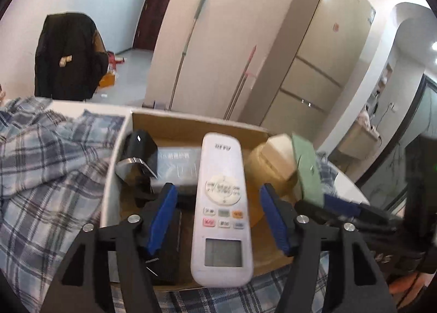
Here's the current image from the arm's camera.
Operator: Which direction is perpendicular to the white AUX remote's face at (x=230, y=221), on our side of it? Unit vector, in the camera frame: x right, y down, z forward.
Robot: (0.23, -0.68, -0.70)
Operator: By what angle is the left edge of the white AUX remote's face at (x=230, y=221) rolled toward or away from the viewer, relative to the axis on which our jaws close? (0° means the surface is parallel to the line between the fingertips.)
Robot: Toward by 12 degrees.
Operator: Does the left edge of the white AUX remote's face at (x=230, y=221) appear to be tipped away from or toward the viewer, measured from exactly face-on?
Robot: Toward.
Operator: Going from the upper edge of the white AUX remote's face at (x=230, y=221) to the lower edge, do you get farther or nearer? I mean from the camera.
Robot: Nearer.
